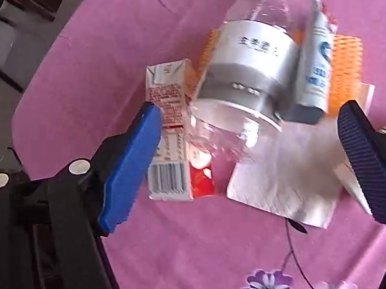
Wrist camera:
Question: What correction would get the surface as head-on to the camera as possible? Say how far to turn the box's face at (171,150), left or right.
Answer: turn it right by 28°

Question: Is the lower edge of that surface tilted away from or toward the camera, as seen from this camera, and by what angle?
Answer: toward by 4°

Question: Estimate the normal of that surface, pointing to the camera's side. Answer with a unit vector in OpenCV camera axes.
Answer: [-0.41, -0.07, -0.91]

